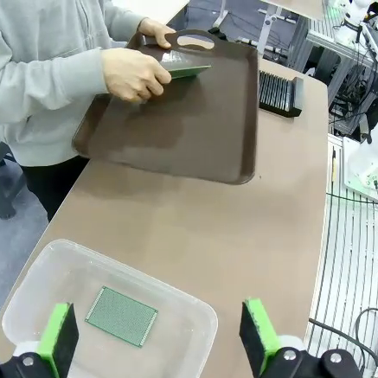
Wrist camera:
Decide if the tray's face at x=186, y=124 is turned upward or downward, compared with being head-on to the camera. up
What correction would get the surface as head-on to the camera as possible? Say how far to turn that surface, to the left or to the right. 0 deg
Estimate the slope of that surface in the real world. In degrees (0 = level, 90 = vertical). 8 deg
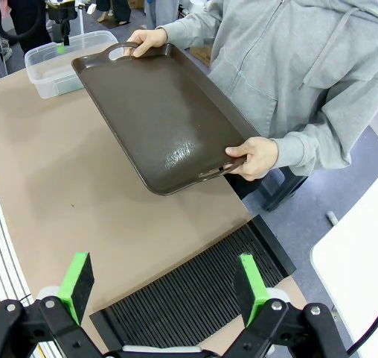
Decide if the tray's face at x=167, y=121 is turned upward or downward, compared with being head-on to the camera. up
